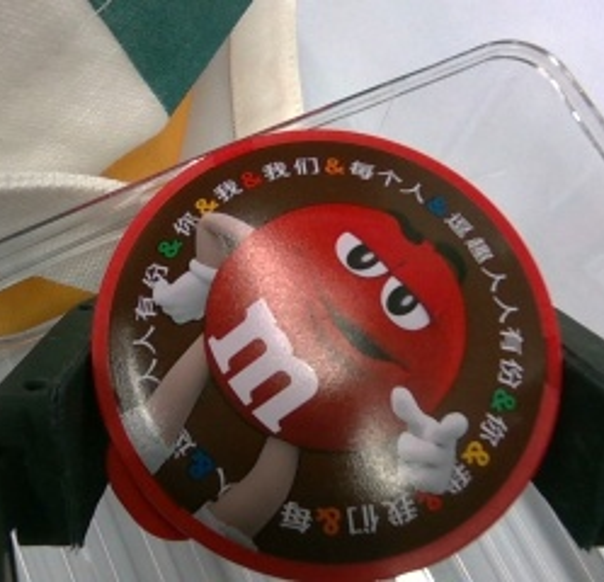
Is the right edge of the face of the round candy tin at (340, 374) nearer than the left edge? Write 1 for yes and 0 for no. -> 0
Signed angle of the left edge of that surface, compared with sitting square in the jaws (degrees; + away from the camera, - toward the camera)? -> 0
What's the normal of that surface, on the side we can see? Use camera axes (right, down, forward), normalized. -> [0.09, -0.24, -0.97]
